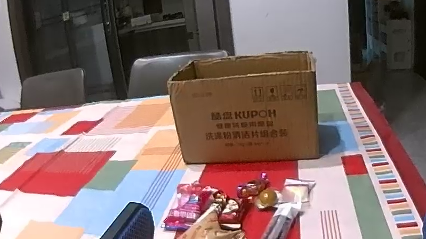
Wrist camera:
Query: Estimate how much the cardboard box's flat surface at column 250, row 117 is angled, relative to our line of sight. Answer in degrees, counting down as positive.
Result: 25
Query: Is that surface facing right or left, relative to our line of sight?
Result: Left.
